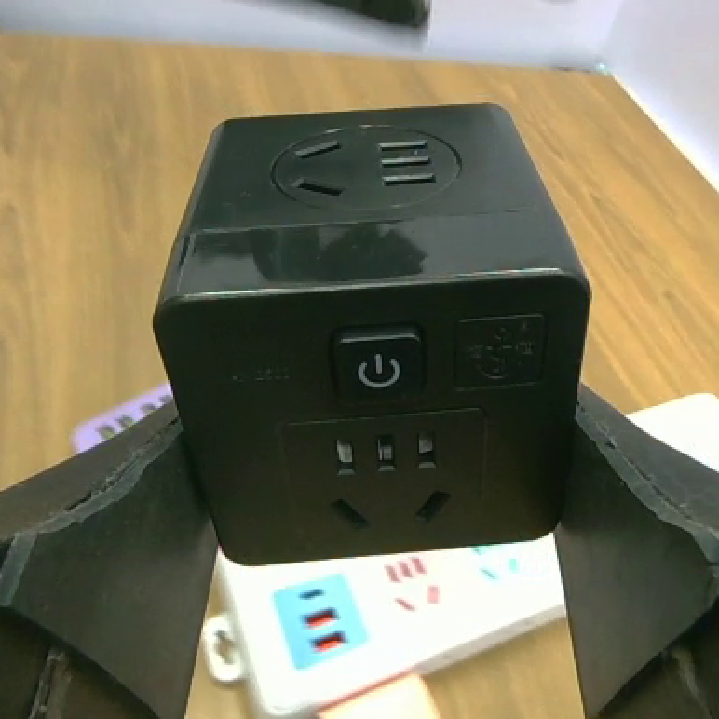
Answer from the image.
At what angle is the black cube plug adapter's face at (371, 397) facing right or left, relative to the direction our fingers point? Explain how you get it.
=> Normal (right, down, forward): (0.02, 0.65, -0.76)
Fingers: (0.04, -0.82, 0.57)
Result: 5° right
